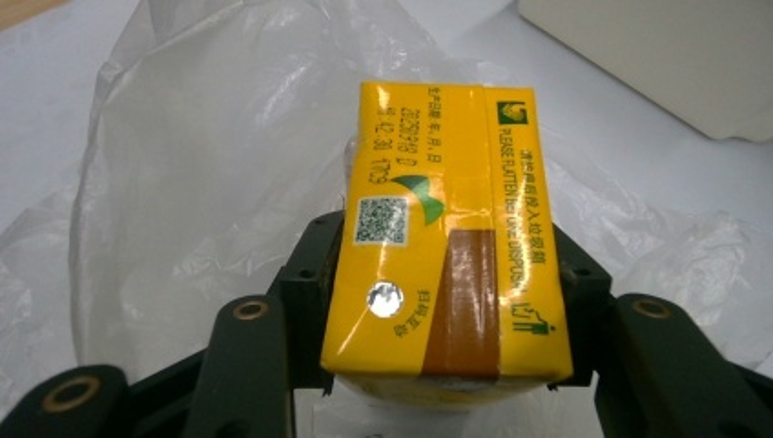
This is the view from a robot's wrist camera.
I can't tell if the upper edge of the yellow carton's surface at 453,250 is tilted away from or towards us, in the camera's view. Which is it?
away
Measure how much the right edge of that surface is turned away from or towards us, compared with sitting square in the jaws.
1° towards
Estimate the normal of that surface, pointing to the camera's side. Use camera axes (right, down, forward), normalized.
[-0.02, -0.46, -0.89]
